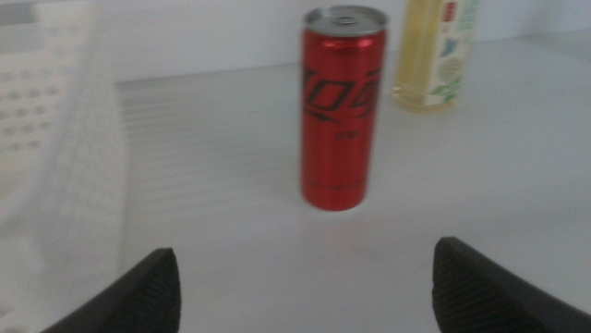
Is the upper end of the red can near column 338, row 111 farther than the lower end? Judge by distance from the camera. no
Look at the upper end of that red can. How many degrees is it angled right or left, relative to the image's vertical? right by 5°
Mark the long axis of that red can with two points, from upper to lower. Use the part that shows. column 347, row 5 and column 329, row 210
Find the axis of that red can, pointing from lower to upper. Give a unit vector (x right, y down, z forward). x=0.01, y=-0.77, z=-0.63
